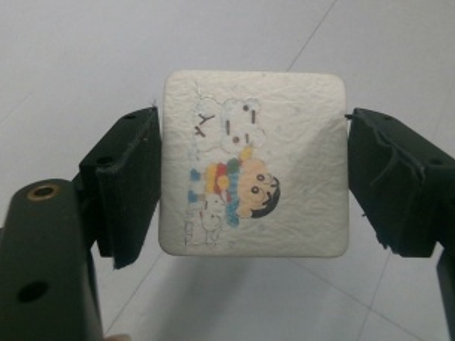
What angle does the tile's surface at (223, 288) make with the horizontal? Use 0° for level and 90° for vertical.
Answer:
3 deg
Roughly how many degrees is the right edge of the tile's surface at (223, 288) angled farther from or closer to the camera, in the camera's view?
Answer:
Closer to the camera by 1 deg
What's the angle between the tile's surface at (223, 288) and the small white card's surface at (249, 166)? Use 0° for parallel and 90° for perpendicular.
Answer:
20 deg
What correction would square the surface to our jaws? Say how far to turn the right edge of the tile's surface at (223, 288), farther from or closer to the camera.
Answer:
0 deg
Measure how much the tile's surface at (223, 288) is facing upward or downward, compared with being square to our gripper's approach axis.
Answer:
Upward by 43 deg
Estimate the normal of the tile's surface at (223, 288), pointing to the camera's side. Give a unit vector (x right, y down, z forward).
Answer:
x=-0.01, y=-0.41, z=-0.91
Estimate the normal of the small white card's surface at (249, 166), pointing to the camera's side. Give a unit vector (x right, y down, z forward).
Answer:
x=0.06, y=-0.09, z=-0.99
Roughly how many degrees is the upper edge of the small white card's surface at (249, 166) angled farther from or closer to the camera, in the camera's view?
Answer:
Farther from the camera by 6 deg
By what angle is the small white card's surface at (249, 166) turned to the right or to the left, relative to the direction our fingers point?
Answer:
To the right by 5 deg
